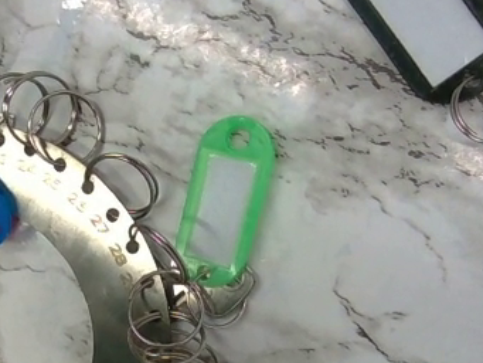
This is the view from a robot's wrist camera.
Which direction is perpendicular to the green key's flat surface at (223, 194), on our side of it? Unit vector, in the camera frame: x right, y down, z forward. [-0.28, 0.02, -0.96]
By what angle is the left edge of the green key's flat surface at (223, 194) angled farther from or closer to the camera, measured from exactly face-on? farther by 18°
